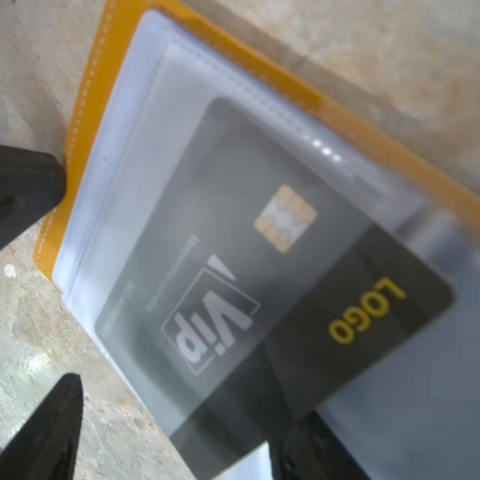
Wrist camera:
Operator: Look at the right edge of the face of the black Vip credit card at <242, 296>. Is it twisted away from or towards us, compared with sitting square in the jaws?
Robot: towards us
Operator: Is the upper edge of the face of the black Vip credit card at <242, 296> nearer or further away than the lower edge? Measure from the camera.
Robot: nearer
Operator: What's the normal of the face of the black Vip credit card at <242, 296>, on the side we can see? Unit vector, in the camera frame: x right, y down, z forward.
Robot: x=-0.40, y=0.33, z=-0.86
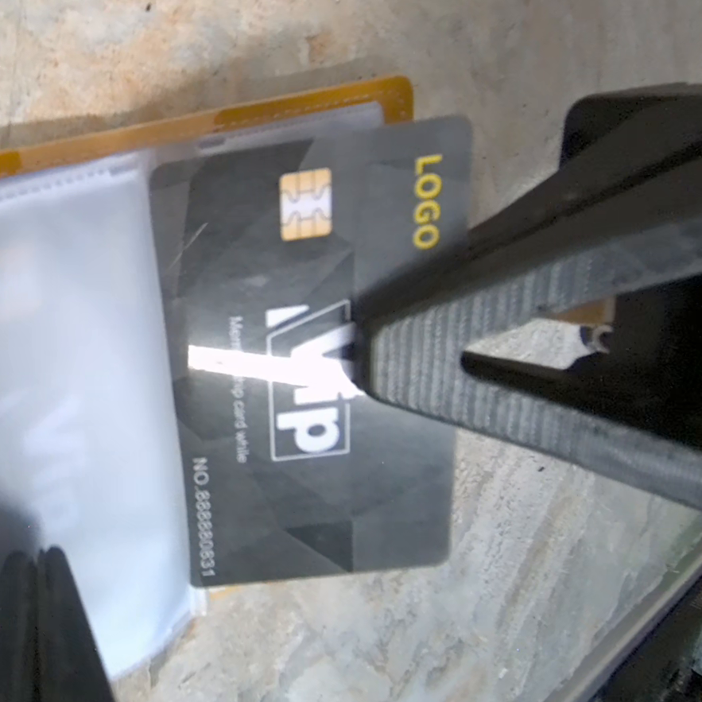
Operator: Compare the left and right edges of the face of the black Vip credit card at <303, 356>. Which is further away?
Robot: the right edge
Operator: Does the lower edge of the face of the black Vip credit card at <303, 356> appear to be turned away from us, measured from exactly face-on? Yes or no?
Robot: yes
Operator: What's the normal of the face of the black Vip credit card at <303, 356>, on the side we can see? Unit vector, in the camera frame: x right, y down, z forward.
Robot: x=0.49, y=0.32, z=-0.81
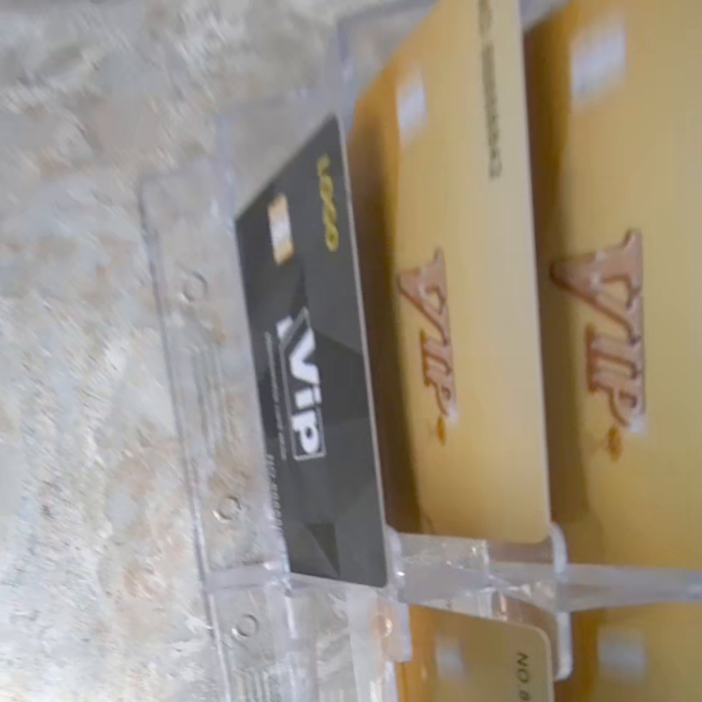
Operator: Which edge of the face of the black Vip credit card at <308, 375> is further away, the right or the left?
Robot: the left edge
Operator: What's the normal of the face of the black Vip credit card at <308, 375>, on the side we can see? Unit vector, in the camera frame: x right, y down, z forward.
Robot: x=-0.76, y=0.00, z=-0.65
